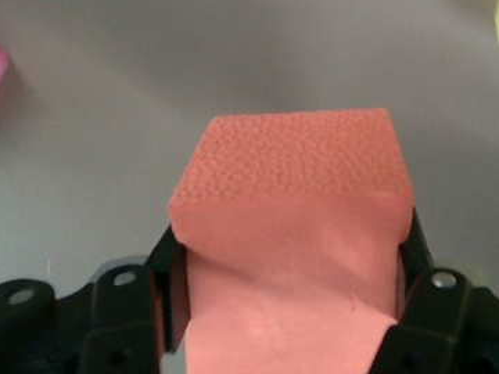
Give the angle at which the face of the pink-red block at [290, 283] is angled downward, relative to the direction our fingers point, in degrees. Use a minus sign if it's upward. 6
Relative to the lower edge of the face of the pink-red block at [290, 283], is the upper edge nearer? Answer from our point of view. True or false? True
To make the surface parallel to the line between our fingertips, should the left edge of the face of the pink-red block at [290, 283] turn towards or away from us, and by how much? Turn it away from us by 1°
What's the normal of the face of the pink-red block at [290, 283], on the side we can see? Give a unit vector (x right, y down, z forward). x=-0.12, y=0.43, z=-0.89
